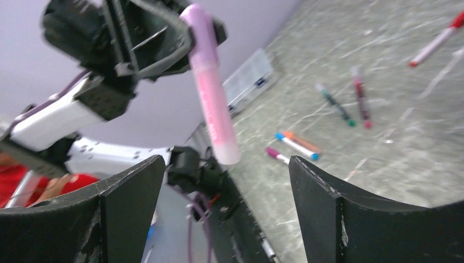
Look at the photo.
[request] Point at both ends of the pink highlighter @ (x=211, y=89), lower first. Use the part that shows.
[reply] (x=227, y=165) and (x=194, y=3)
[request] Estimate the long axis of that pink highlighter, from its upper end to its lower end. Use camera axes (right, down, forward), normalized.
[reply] x=0.19, y=0.97, z=0.18
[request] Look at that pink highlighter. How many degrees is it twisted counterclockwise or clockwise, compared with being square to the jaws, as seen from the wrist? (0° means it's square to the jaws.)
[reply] counterclockwise by 13 degrees
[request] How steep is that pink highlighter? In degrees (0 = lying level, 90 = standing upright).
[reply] 43 degrees
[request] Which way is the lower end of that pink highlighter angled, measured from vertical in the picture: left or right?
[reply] right
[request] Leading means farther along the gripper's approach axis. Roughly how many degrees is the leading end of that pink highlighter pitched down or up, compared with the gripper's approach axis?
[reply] up by 51 degrees
